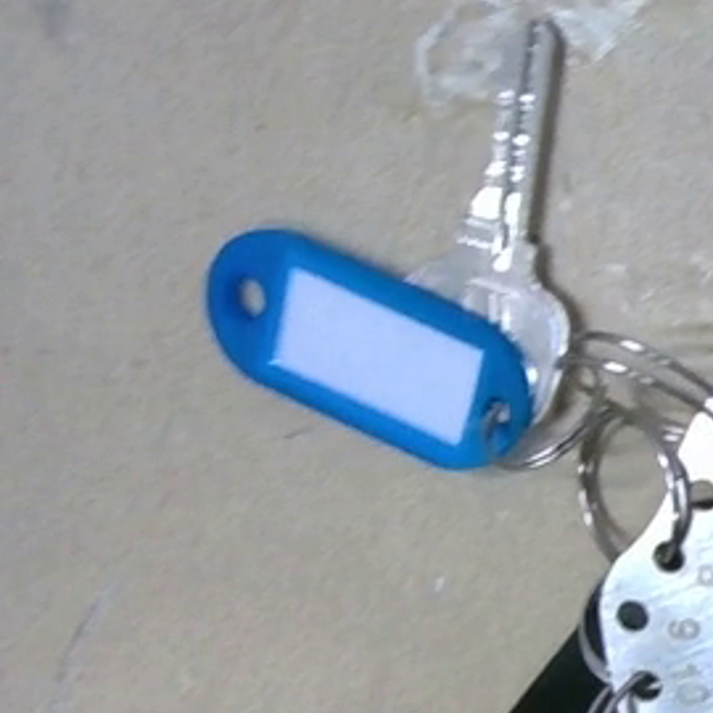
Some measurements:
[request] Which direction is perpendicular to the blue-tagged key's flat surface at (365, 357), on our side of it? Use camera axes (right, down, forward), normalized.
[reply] [-0.65, 0.05, -0.76]
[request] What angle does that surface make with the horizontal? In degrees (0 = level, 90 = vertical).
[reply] 2 deg
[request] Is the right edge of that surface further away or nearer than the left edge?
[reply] nearer
